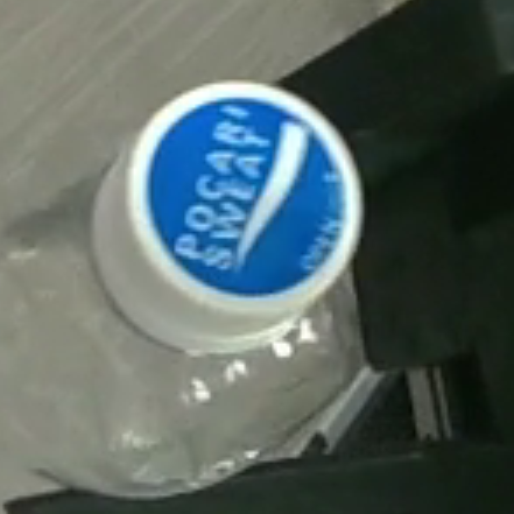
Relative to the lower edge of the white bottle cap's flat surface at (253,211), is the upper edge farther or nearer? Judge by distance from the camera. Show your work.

Normal (right, down, forward): [0.24, -0.21, -0.95]
Result: Farther.

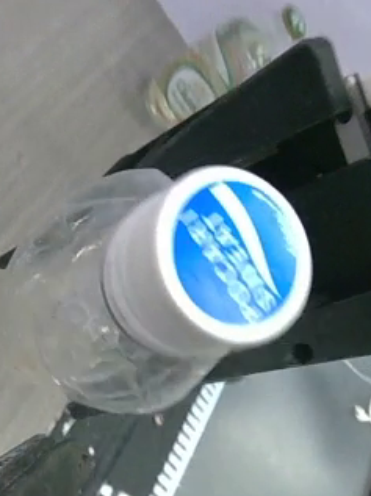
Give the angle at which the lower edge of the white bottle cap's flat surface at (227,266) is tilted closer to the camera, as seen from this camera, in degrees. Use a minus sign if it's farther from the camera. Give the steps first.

Normal (right, down, forward): [0.33, -0.23, -0.91]
Result: 12

